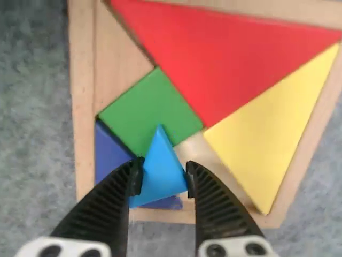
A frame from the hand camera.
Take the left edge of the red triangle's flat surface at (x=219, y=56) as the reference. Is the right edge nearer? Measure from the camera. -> nope
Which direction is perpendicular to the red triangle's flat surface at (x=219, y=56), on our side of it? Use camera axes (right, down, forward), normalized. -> [0.11, 0.38, -0.92]
